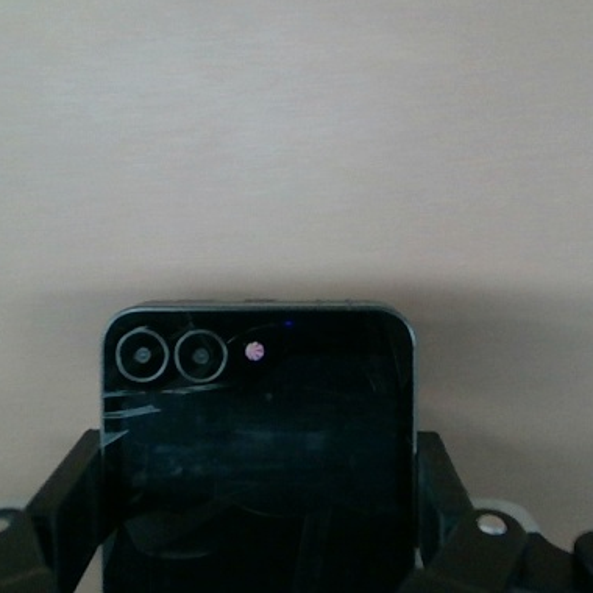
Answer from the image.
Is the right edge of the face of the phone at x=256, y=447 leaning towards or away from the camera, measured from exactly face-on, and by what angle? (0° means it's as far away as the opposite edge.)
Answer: Towards by 4 degrees
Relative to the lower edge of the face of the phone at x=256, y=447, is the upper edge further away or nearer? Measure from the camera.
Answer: Nearer
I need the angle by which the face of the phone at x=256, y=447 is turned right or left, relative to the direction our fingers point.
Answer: 0 degrees
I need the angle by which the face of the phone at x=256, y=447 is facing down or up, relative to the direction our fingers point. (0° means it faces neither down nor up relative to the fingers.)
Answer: Up by 7 degrees
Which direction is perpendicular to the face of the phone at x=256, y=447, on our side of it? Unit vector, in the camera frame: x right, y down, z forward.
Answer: [0.00, 0.08, -1.00]
